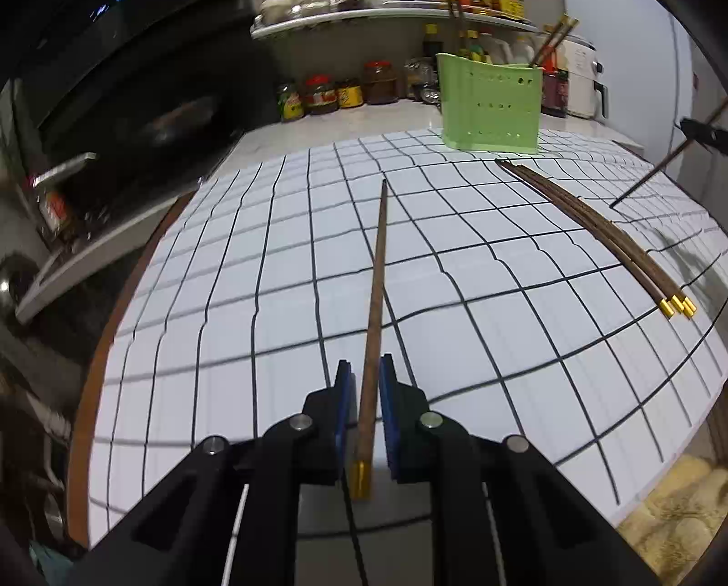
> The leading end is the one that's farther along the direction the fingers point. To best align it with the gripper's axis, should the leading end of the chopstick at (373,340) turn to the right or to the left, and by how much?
Turn it 6 degrees left
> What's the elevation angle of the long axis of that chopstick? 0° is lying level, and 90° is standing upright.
2 degrees
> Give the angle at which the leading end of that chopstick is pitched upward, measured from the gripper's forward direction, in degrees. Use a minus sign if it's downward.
31
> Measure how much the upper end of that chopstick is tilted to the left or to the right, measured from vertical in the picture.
5 degrees right
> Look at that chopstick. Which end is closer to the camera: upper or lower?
Lower
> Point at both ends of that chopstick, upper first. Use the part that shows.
(385,179) and (359,499)
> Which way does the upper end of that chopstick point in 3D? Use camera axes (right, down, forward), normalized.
x=0.09, y=-0.71, z=0.70
